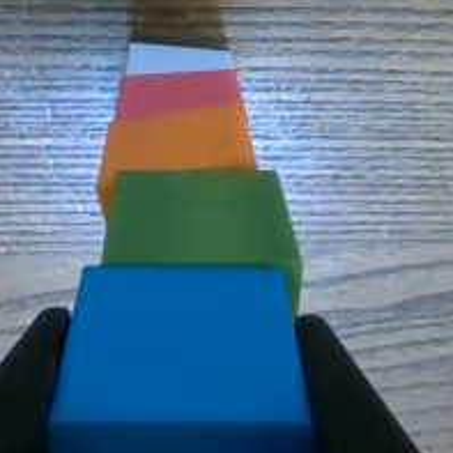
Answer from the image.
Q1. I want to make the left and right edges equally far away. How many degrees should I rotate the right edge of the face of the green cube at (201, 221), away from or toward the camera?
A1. 0°

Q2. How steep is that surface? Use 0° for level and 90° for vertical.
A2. 83°

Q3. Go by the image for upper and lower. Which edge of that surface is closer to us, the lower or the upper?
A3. the lower edge

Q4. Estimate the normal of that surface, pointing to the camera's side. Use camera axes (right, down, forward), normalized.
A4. [0.02, -0.80, -0.60]

